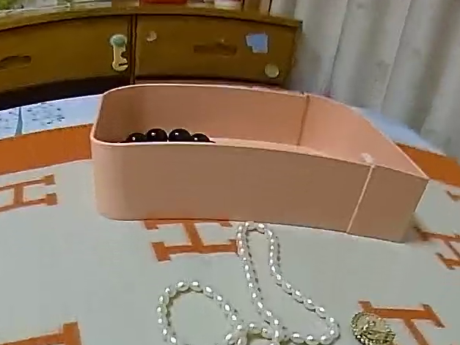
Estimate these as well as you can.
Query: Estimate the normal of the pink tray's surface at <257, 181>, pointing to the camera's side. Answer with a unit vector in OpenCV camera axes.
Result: (0.13, 0.45, -0.88)
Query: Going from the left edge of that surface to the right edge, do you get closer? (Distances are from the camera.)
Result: Nope.
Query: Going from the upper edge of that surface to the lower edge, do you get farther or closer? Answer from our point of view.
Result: Farther.
